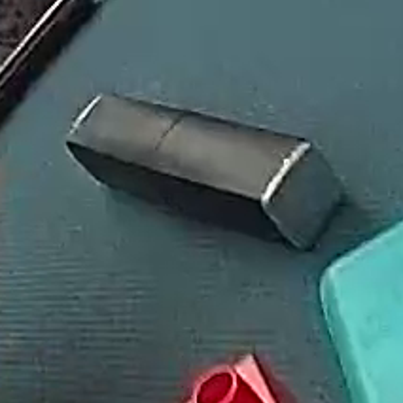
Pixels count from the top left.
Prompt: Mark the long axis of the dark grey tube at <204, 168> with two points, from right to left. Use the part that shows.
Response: <340, 211> and <70, 124>

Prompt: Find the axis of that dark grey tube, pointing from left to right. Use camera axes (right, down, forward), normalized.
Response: x=0.58, y=0.20, z=-0.79

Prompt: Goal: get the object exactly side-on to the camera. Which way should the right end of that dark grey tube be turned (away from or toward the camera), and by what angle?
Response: Turn it away from the camera by 54°.

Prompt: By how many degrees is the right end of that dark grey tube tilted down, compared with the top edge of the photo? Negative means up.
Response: 18

